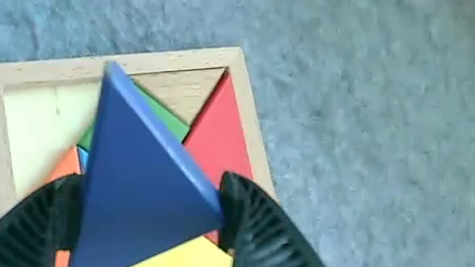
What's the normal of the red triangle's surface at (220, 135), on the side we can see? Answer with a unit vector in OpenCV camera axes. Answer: (0.51, -0.19, -0.84)
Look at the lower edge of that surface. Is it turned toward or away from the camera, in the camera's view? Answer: toward the camera
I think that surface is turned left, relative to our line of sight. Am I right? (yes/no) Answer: no
